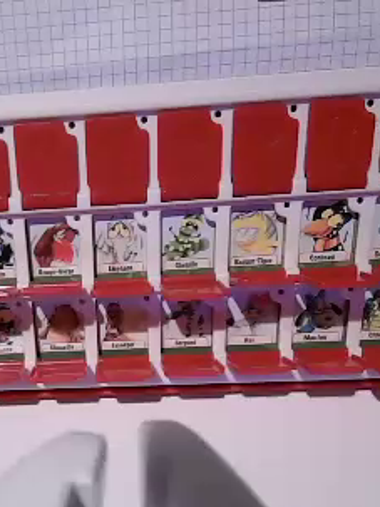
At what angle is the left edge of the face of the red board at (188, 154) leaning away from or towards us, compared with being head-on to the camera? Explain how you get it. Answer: Normal (right, down, forward): (0.13, 0.20, -0.97)
Result: 7° towards
